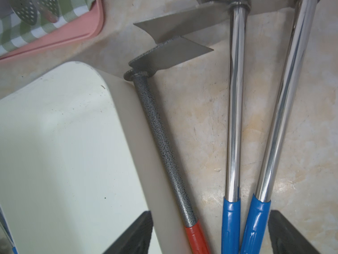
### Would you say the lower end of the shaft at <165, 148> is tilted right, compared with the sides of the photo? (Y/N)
Y

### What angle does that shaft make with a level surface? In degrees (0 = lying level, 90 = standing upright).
3 degrees

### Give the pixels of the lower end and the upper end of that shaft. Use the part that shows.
<193, 226> and <137, 73>

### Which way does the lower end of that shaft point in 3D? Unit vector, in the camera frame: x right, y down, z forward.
x=0.35, y=0.94, z=0.00

